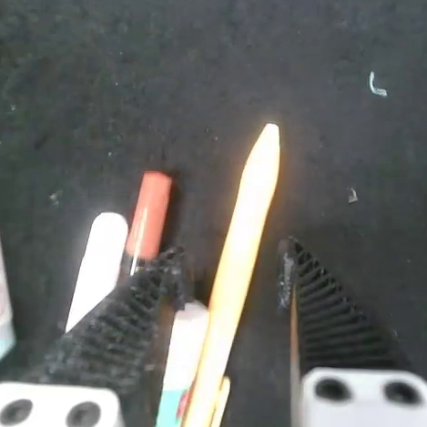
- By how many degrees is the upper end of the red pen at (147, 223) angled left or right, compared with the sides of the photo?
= 14° right
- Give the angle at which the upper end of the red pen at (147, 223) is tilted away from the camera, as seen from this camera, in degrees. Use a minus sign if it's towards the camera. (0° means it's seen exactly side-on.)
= -10
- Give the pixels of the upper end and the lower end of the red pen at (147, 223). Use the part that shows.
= (160, 172) and (133, 275)
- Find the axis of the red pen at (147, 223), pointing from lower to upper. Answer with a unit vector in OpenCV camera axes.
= x=0.26, y=-0.96, z=-0.11
